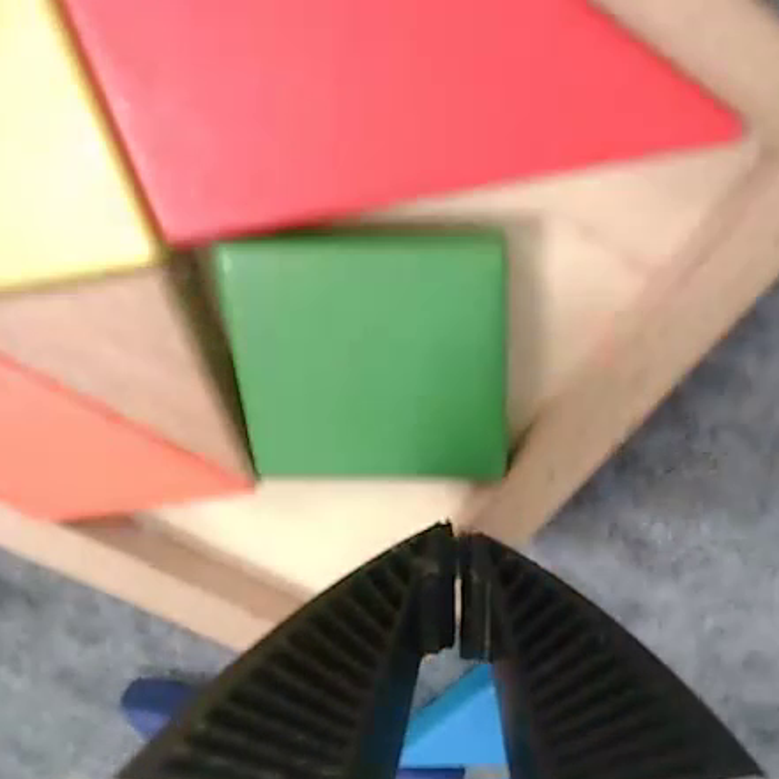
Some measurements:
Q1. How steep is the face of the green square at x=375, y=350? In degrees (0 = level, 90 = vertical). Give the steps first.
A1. Normal (right, down, forward): [-0.12, 0.50, -0.86]
Up: [-0.15, 0.49, -0.86]
Result: 2°

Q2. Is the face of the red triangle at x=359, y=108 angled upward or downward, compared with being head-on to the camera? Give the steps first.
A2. Normal (right, down, forward): [-0.15, 0.47, -0.87]
Result: downward

